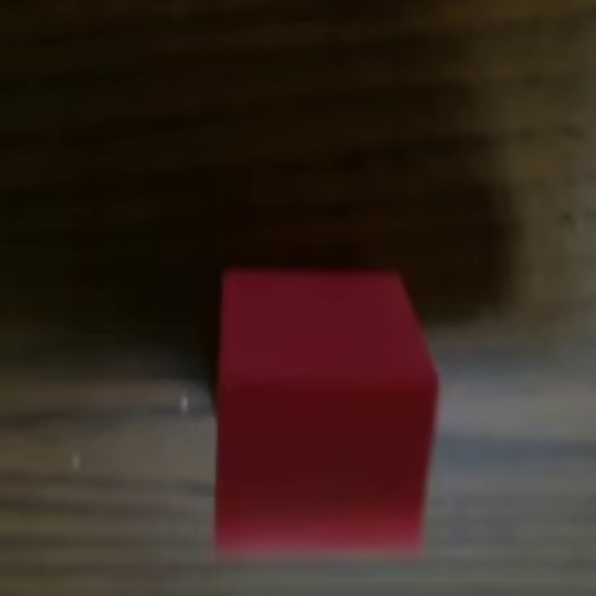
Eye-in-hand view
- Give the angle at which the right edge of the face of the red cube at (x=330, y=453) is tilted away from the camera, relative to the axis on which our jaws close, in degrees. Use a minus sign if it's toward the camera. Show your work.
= Normal (right, down, forward): [0.05, 0.38, -0.92]
Line between the fingertips: [1.00, 0.02, -0.05]
Result: 6
